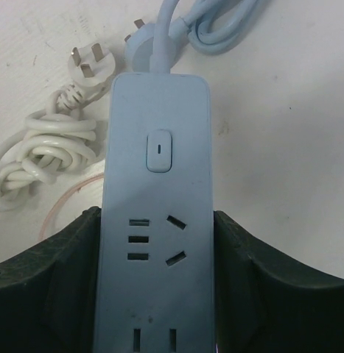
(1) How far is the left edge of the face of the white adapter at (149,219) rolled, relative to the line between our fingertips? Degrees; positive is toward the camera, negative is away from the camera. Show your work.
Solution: Normal (right, down, forward): x=0.06, y=-0.30, z=-0.95
Line between the fingertips: x=1.00, y=0.00, z=0.03
Result: 1
